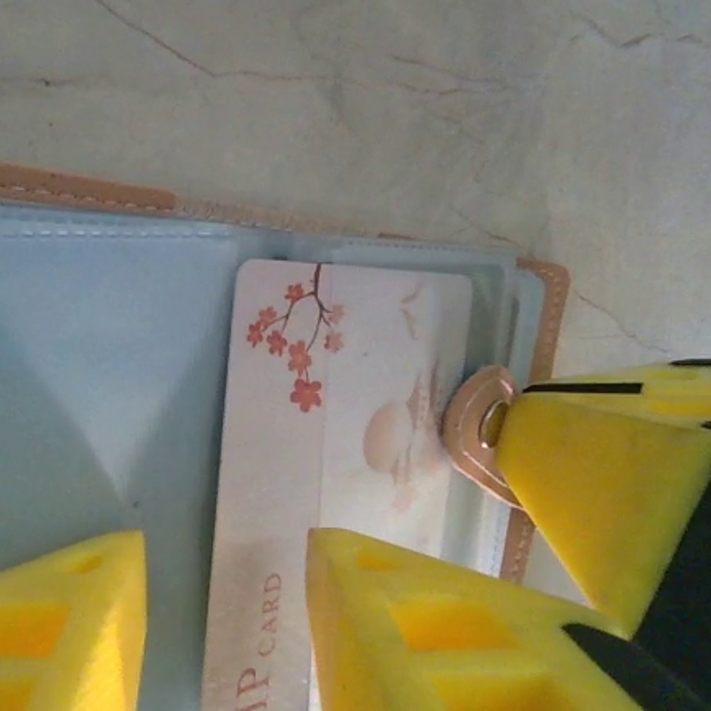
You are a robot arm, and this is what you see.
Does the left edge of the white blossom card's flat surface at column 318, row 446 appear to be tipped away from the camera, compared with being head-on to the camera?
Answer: nope
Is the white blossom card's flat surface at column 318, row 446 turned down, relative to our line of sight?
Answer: yep
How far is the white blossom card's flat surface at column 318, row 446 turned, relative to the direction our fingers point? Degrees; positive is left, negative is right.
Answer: -26
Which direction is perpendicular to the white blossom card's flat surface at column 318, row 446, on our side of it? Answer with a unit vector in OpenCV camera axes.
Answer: (0.60, 0.19, -0.78)
